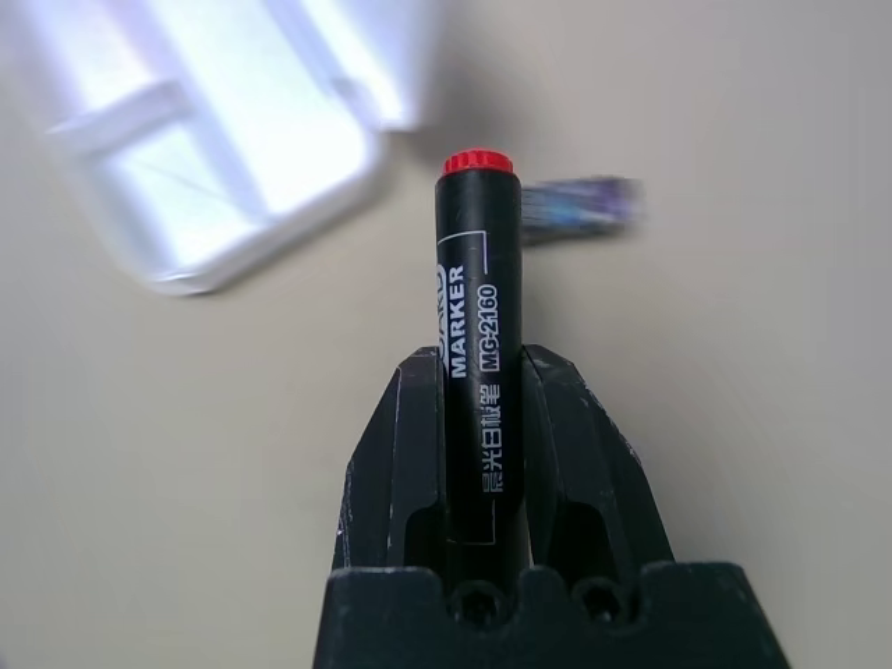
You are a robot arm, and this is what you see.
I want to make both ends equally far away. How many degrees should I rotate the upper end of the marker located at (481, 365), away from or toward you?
Turn it toward me by 7 degrees
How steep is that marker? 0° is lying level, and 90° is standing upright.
1 degree
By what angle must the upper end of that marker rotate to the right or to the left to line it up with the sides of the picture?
Turn it right by 1 degree
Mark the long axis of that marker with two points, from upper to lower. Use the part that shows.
(476, 149) and (485, 591)
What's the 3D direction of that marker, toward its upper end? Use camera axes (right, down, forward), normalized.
(-0.01, -0.99, 0.16)
